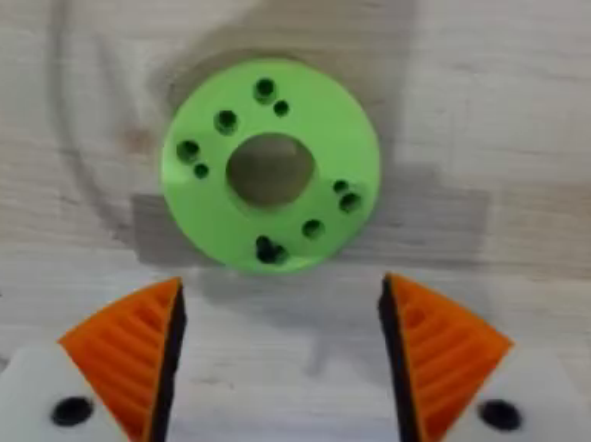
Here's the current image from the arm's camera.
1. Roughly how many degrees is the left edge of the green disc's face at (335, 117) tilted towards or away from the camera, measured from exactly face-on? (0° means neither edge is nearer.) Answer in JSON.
{"direction": "towards", "degrees": 8}
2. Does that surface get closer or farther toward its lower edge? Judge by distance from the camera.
farther
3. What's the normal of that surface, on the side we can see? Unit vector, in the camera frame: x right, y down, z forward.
x=0.07, y=0.37, z=-0.92
